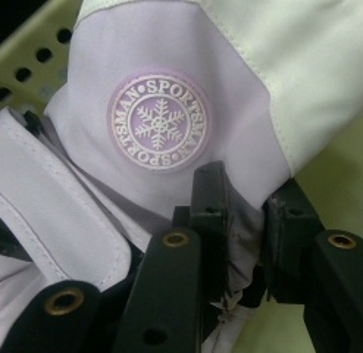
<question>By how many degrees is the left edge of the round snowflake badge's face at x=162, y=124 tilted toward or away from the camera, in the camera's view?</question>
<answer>Away by 4 degrees.</answer>
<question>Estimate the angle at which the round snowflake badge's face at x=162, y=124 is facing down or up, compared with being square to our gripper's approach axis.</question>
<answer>Up by 2 degrees.</answer>
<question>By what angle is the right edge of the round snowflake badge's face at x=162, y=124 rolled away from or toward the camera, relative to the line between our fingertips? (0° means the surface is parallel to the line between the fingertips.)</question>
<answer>Away by 3 degrees.</answer>
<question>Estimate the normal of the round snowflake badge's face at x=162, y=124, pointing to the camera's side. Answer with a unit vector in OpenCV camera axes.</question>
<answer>[-0.02, 0.28, -0.96]</answer>
